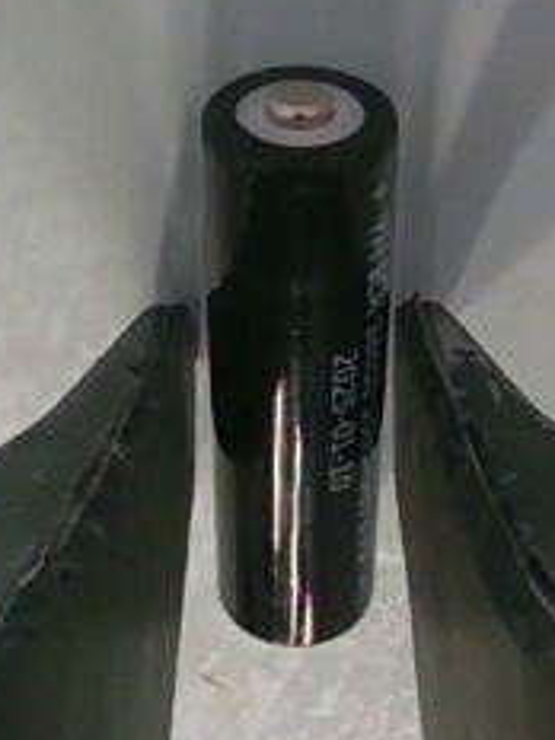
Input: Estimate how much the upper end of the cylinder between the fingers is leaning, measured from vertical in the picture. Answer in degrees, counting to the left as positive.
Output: 0
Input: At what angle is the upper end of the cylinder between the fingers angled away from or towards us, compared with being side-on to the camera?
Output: 39° towards
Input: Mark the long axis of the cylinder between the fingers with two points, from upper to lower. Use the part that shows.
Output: (295, 68) and (298, 645)
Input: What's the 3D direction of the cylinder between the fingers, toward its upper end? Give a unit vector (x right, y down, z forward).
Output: x=-0.01, y=-0.79, z=-0.61
